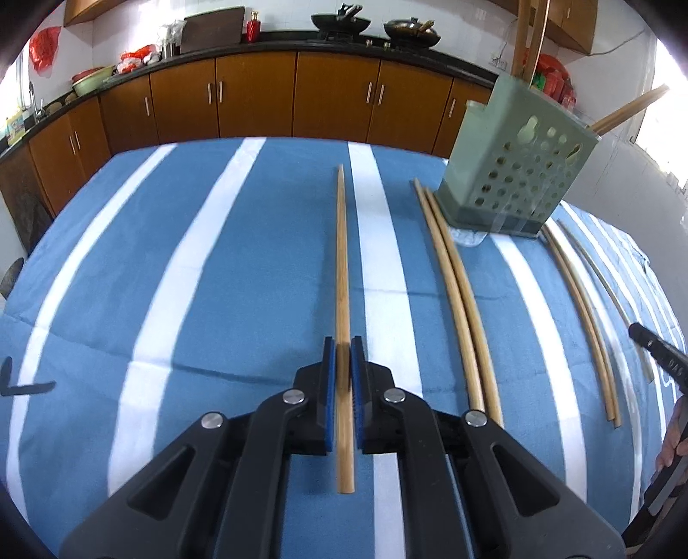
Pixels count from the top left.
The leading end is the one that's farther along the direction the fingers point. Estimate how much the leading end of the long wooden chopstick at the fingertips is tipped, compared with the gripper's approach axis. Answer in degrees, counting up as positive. 35
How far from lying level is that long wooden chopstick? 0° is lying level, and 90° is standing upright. 2°
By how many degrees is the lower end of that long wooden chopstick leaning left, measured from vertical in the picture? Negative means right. -1
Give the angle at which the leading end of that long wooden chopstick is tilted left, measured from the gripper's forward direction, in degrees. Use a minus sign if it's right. 1
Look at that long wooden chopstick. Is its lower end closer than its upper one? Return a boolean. true
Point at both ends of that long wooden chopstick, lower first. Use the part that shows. 346,493 and 340,165
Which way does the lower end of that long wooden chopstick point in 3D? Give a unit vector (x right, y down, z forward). [0.02, 0.76, -0.65]
